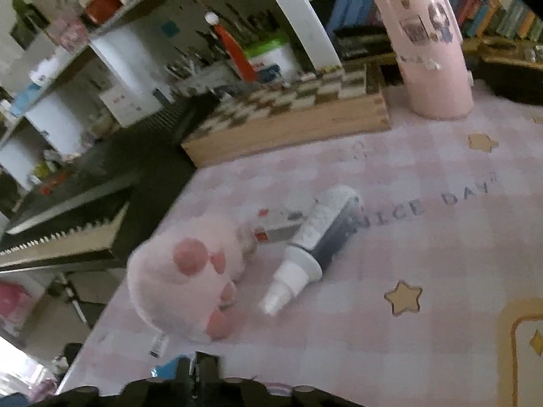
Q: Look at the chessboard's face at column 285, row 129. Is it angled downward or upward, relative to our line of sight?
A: down
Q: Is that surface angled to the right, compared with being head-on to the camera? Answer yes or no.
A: no
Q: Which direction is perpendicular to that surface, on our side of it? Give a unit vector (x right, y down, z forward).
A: (-0.35, 0.52, -0.78)
